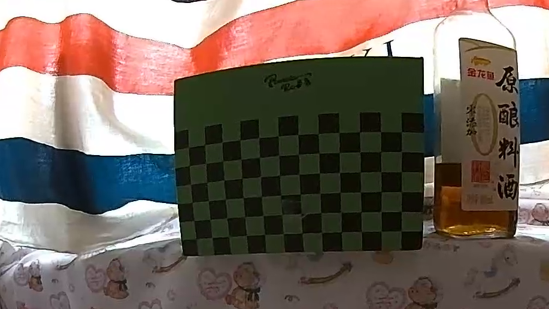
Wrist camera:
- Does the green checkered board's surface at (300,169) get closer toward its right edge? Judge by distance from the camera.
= yes
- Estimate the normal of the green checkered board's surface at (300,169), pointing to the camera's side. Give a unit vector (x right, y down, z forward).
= x=-0.24, y=-0.01, z=-0.97
